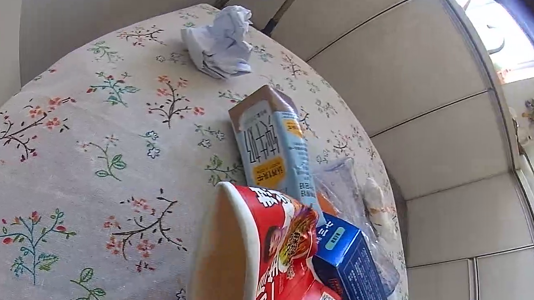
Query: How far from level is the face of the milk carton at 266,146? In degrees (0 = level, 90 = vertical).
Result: 87 degrees.
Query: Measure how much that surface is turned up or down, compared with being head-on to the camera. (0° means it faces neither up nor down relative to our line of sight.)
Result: 9 degrees up.
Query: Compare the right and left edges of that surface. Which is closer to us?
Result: Right.
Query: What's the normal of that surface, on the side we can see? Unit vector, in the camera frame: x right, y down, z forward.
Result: (-0.69, -0.10, -0.72)
